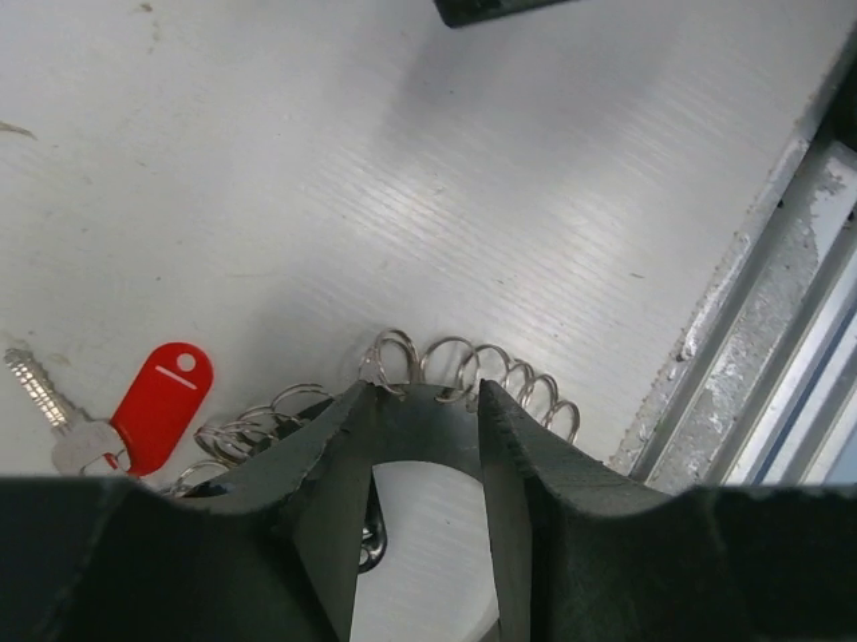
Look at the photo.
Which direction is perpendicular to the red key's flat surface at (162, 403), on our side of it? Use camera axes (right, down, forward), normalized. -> [0.14, 0.08, -0.99]
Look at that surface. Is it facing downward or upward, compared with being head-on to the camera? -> down
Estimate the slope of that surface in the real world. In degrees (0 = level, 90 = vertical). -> 1°
